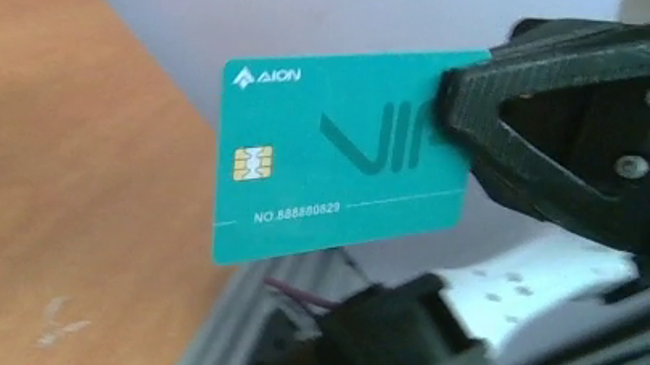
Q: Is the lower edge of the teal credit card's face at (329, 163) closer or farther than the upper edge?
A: farther
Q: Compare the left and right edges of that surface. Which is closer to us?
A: left
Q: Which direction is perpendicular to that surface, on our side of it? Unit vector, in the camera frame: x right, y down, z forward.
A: x=0.60, y=0.25, z=-0.76
